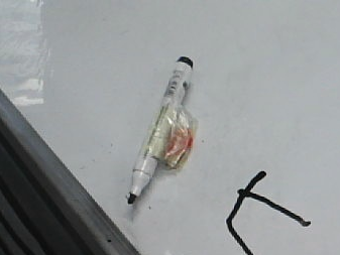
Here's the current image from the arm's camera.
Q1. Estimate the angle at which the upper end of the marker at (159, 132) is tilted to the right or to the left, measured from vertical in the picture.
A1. right by 21°

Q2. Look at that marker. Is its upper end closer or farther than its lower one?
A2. farther

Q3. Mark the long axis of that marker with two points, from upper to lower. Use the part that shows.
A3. (187, 57) and (131, 204)

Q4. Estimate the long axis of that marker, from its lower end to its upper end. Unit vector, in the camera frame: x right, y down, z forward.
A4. (0.34, -0.84, 0.43)

